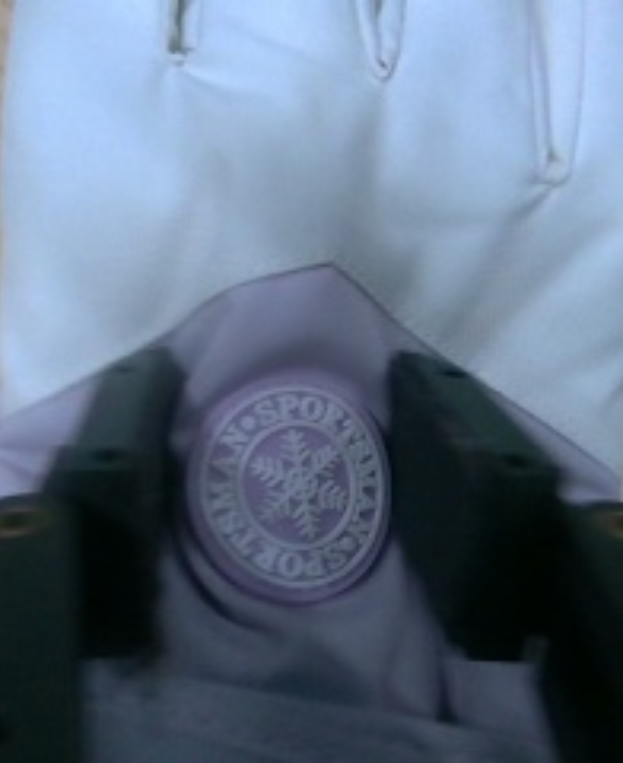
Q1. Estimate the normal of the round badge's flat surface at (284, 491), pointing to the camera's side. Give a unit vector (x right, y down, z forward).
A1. x=0.25, y=-0.23, z=-0.94

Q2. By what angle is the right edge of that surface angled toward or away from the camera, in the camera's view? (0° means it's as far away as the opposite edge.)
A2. away from the camera by 12°

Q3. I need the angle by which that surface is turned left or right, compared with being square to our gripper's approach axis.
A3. right by 7°

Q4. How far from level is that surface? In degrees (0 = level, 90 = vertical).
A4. 8°

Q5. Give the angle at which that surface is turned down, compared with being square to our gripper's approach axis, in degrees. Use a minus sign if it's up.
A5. -32

